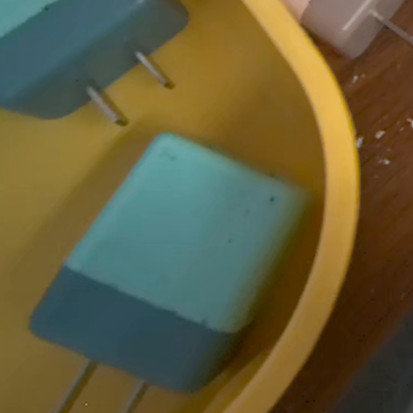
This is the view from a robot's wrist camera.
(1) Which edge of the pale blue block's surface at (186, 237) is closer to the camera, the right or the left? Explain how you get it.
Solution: Normal (right, down, forward): x=-0.27, y=0.00, z=-0.96
Result: right
